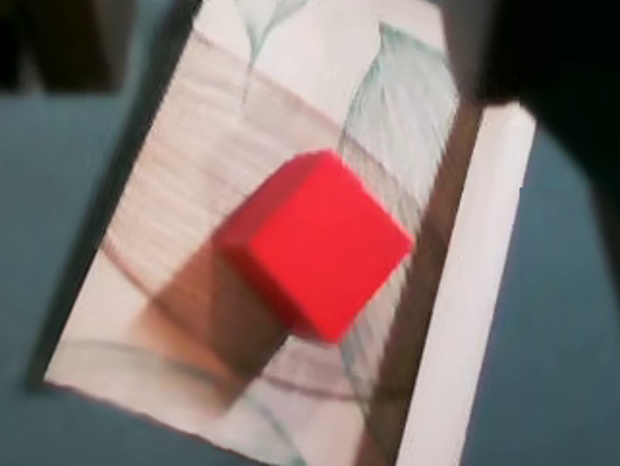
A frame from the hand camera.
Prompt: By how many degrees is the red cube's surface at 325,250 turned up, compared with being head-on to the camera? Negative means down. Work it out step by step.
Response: Normal (right, down, forward): (0.30, 0.00, -0.95)
Result: -1

